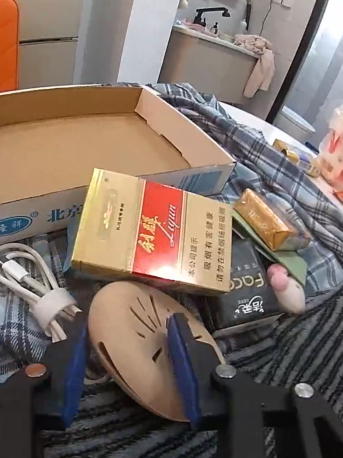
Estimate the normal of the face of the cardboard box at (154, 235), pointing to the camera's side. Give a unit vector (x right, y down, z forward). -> [0.33, -0.39, -0.86]
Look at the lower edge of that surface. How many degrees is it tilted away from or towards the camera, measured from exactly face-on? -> towards by 23 deg
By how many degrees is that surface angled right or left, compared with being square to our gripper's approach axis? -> right by 12 deg
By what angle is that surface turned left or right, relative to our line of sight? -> right by 17 deg
